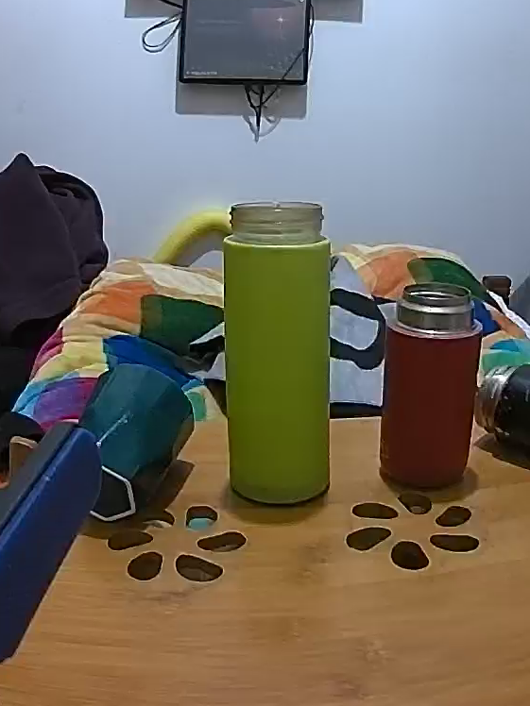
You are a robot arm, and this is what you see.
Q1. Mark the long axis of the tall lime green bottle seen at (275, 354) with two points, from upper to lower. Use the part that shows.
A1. (274, 202) and (279, 505)

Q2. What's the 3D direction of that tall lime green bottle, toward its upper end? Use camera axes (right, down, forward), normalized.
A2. (-0.02, -0.95, -0.32)

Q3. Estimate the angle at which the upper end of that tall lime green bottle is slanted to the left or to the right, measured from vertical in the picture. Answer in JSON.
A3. {"direction": "left", "degrees": 1}

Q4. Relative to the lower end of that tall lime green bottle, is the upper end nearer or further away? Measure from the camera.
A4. Nearer

